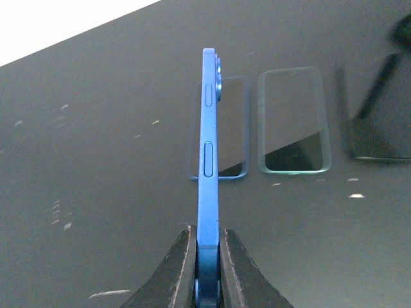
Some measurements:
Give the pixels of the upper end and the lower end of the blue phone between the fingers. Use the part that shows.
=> 211,48 and 206,307
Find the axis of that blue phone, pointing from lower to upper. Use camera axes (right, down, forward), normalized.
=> x=0.02, y=-0.84, z=0.55
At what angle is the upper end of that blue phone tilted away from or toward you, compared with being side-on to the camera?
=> Away by 37°.
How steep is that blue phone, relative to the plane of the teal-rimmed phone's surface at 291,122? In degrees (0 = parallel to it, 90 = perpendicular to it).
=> 7°.
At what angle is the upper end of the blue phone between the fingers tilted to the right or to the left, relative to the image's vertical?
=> Right by 1°.
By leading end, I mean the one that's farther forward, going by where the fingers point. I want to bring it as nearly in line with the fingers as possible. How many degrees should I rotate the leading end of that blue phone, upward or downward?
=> Turn it down by 32°.
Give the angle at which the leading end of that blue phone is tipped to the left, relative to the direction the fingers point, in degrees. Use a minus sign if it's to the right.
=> -1
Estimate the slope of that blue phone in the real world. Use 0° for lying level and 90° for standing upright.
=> 6°.
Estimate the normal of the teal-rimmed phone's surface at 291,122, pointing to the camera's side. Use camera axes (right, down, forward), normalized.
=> x=-0.21, y=-0.43, z=-0.88
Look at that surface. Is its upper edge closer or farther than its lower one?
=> Farther.
